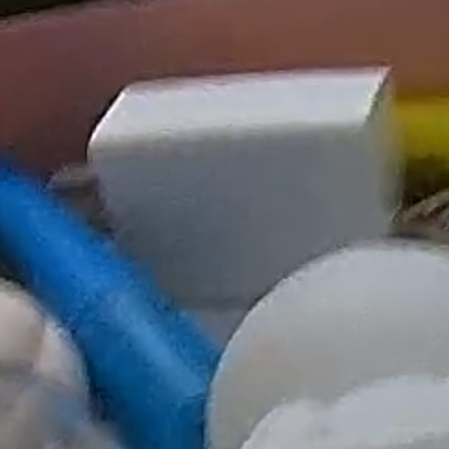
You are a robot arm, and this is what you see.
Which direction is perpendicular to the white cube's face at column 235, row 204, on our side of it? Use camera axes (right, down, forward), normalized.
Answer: [-0.30, 0.45, -0.84]
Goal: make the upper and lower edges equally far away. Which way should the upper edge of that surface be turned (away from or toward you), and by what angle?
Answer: Turn it away from me by 27°
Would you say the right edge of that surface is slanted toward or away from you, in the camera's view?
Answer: Toward
